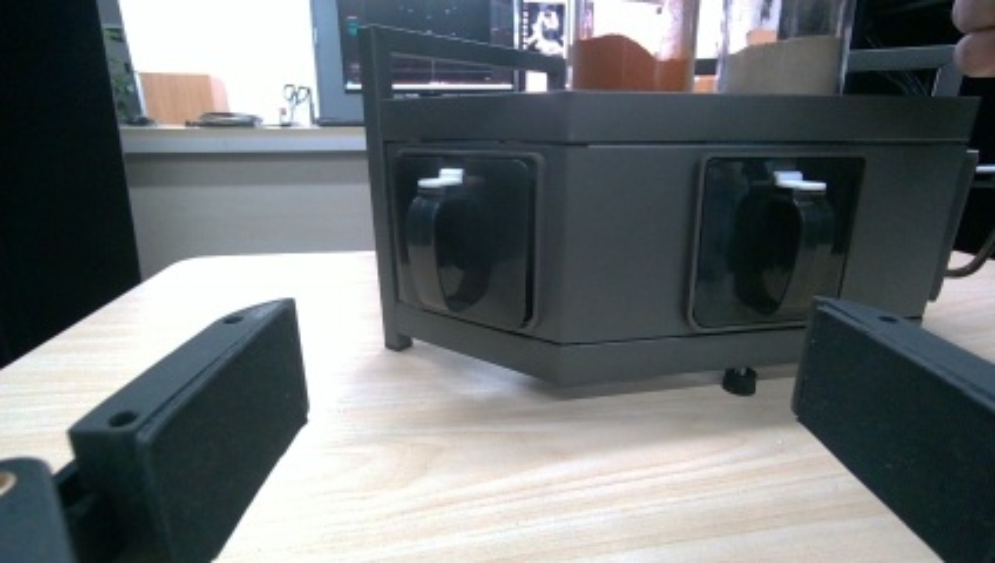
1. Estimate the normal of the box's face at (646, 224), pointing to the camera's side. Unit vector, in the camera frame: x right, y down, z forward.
x=0.21, y=0.24, z=-0.95
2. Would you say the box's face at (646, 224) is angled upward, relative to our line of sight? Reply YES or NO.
NO
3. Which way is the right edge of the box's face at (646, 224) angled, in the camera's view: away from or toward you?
away
